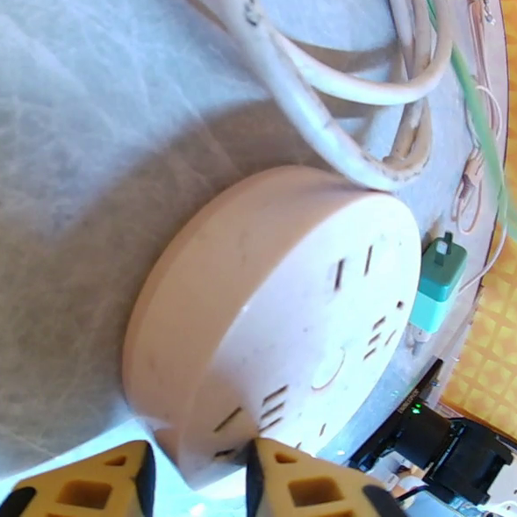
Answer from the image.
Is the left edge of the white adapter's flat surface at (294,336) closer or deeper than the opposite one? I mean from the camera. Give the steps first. Normal (right, down, forward): x=0.67, y=0.36, z=-0.66
Result: closer
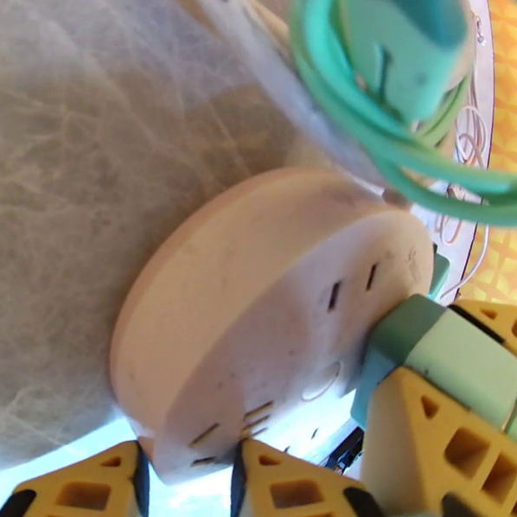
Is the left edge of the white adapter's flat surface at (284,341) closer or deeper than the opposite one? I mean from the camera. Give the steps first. Normal (right, down, forward): x=0.58, y=0.43, z=-0.69
Result: closer
